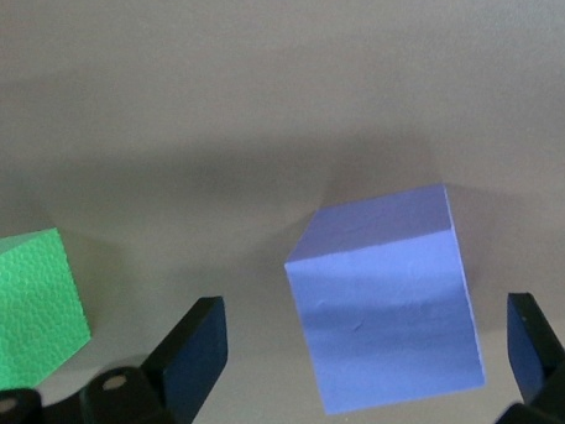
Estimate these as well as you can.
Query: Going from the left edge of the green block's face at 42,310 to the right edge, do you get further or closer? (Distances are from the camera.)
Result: Further
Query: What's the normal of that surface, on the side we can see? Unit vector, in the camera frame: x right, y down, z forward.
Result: [0.94, -0.13, -0.32]
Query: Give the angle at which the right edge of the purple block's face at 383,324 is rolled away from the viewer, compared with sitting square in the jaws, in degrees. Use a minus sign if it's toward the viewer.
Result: -3
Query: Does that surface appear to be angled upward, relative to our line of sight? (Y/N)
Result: N
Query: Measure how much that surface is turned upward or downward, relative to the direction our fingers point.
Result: 2 degrees downward
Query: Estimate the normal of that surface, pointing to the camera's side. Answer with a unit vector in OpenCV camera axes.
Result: [-0.27, 0.31, -0.91]
